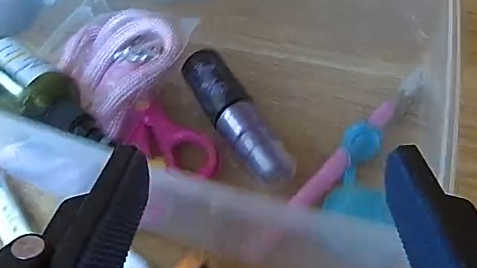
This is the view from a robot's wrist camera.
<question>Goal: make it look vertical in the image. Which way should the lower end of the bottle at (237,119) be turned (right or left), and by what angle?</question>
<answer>turn it left by 35 degrees</answer>
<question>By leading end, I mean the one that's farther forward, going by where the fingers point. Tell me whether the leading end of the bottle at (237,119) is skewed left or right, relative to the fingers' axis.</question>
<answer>left</answer>
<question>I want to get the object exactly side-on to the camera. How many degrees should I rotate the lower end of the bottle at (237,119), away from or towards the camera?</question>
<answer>turn it away from the camera by 28 degrees</answer>
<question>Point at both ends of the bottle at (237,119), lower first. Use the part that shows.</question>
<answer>(283,183) and (192,54)</answer>
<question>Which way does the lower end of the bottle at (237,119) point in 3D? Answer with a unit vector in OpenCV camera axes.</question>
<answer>x=0.51, y=0.75, z=-0.43</answer>
